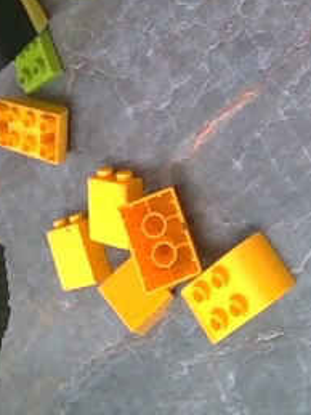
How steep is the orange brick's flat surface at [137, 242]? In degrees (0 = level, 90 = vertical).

50 degrees.

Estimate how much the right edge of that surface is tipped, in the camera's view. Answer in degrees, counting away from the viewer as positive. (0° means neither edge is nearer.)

4

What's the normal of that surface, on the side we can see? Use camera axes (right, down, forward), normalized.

(0.10, -0.03, -0.99)

